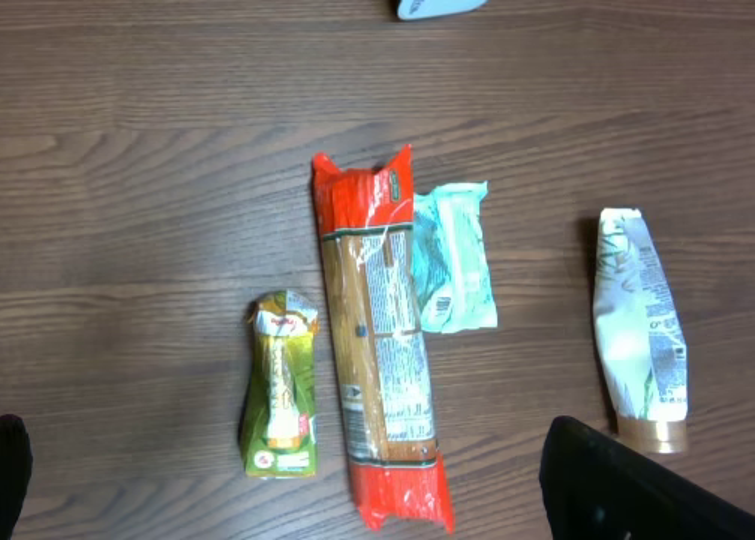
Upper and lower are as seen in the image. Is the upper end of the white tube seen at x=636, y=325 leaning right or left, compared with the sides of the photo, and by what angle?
10° left
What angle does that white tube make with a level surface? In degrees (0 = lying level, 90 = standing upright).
3°
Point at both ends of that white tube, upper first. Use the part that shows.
x=615, y=207 and x=659, y=452
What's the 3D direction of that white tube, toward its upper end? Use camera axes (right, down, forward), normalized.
(-0.15, -0.99, 0.04)
